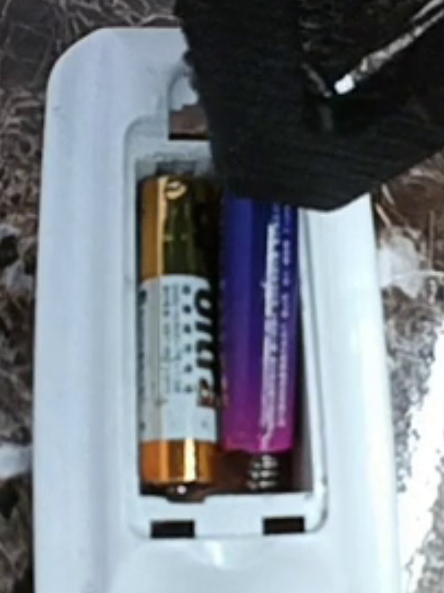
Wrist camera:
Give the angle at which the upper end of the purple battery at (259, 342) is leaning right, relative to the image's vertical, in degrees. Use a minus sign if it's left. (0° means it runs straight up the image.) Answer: 1
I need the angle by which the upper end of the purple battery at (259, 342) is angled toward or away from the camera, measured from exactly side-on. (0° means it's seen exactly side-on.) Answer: Away by 11 deg
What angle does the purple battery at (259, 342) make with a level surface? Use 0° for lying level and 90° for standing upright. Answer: 6 deg
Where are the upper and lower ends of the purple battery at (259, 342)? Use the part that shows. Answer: (261, 195) and (255, 489)
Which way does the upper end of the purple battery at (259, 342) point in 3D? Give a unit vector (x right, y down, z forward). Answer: x=0.03, y=-0.97, z=0.24
